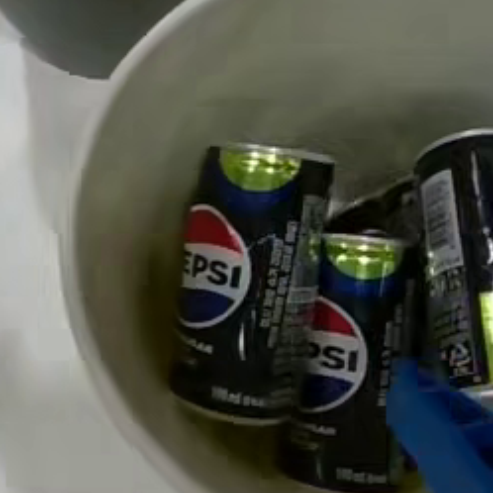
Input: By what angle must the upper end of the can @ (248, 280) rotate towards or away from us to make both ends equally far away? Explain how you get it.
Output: Ends: upper (266, 145); lower (228, 419)
Axis, lower to upper (right, down, forward): (0.14, -0.99, 0.05)
Result: turn it towards us by 1 degree
